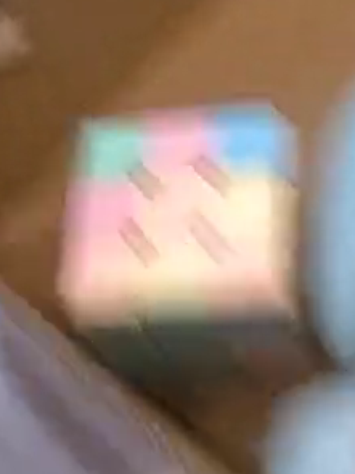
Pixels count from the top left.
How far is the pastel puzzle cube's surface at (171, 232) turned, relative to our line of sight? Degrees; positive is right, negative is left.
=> -18
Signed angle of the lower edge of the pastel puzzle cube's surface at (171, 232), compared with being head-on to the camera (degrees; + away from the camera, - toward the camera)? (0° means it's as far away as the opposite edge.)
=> -30
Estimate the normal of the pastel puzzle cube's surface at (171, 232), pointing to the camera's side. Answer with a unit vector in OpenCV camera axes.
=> [-0.27, -0.47, -0.84]
